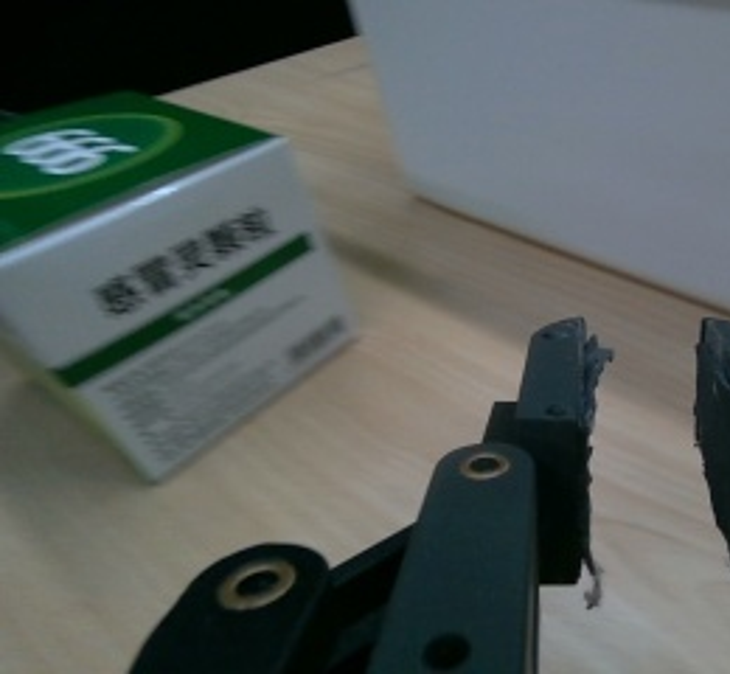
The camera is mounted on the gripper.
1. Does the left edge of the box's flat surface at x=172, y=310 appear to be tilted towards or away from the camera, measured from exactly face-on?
Towards.
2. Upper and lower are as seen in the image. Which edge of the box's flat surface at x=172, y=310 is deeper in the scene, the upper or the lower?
Lower.
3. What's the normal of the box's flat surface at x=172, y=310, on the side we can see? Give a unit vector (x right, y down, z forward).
x=0.63, y=0.33, z=-0.71
